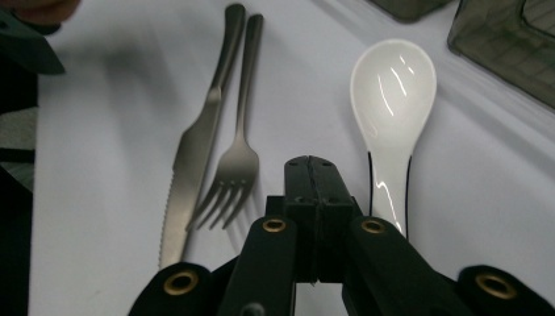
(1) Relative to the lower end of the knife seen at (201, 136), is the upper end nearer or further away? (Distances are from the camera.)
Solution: Further away
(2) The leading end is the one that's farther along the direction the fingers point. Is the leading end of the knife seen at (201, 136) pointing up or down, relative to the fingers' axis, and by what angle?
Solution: Up by 41 deg
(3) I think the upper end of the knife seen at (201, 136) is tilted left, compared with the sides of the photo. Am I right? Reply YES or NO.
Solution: NO
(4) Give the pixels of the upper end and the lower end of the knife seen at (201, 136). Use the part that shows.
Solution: (242, 5) and (161, 269)
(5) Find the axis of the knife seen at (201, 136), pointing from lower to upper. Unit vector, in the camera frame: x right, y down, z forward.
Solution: [0.12, -0.85, 0.51]
